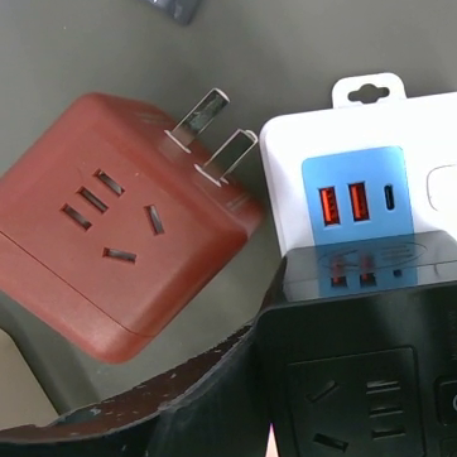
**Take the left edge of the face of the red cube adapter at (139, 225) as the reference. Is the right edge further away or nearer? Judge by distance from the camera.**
Nearer

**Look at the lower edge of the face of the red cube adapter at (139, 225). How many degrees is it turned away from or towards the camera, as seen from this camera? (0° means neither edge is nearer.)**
Away by 11°

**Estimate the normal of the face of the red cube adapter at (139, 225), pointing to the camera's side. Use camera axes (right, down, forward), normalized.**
[-0.19, 0.18, -0.97]

